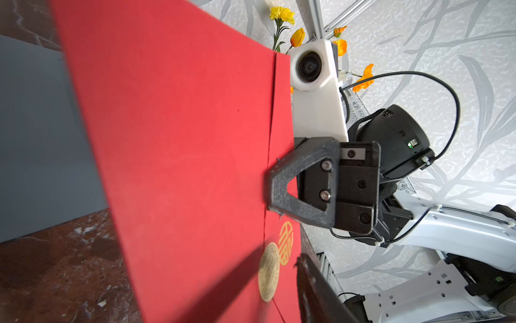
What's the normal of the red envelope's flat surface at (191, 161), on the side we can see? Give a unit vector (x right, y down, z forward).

[0.83, 0.07, -0.55]

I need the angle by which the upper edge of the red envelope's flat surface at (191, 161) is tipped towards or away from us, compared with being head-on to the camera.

Towards by 5 deg

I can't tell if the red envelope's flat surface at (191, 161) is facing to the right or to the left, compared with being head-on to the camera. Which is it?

Right

